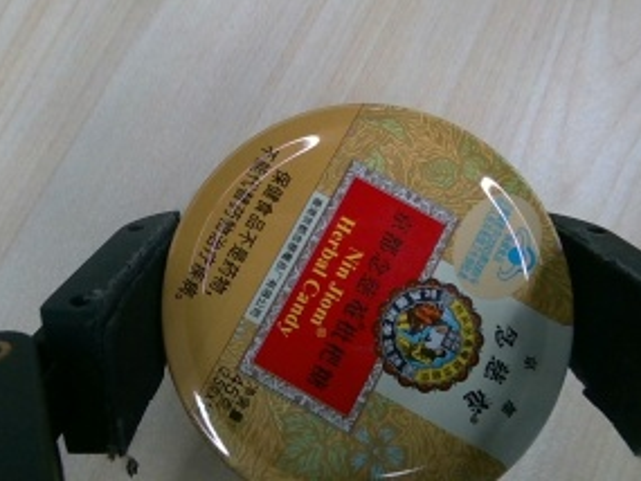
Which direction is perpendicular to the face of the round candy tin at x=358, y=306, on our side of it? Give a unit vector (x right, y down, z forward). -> (0.01, -0.05, -1.00)
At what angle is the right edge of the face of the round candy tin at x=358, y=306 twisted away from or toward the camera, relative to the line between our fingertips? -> 0°
